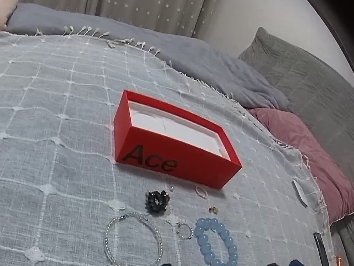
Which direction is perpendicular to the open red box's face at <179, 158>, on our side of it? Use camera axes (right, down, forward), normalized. [0.22, 0.61, -0.77]
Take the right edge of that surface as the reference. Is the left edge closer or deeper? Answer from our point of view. Closer
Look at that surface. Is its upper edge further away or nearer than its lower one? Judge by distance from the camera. Nearer
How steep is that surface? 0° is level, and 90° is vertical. 88°
